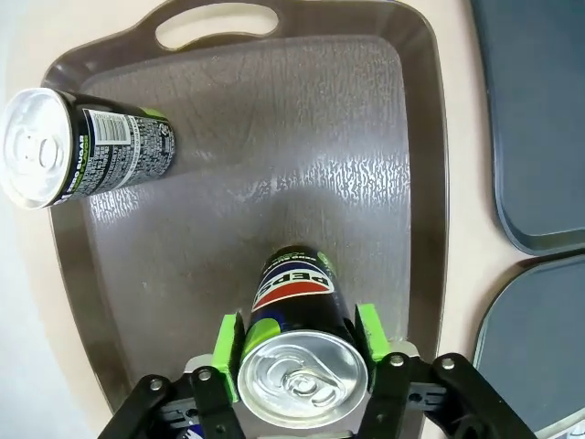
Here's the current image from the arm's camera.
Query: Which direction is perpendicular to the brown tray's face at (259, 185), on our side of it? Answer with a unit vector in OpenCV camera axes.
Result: (-0.03, 0.20, -0.98)
